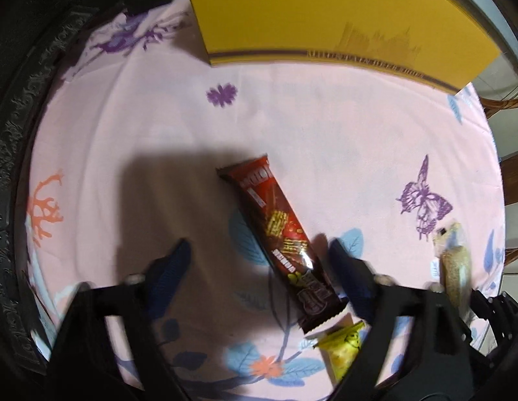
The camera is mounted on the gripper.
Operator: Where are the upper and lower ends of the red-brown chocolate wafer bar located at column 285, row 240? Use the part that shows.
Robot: column 241, row 156 and column 328, row 322
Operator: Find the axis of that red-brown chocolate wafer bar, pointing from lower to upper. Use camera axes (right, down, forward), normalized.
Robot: x=-0.46, y=-0.88, z=0.15
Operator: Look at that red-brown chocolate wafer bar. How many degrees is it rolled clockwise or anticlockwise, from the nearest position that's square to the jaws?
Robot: Anticlockwise by 31 degrees
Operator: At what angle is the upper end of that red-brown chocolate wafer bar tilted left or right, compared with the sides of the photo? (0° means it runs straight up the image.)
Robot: Left by 28 degrees
